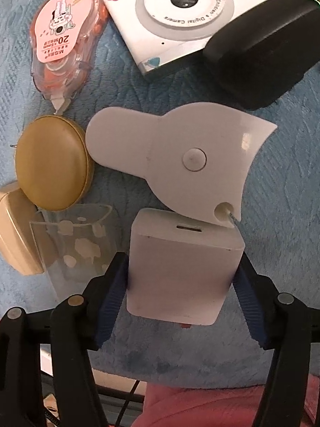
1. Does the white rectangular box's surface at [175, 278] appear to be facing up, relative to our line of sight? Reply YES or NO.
NO
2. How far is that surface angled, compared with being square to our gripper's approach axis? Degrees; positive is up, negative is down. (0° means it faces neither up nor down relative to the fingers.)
-1
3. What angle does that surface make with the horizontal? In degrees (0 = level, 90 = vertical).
1 degree
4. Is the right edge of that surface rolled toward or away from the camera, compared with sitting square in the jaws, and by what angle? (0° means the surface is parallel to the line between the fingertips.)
Toward by 4 degrees
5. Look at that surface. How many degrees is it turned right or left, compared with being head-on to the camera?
Left by 4 degrees
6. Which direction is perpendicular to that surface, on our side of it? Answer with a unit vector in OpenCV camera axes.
x=-0.13, y=0.34, z=-0.93
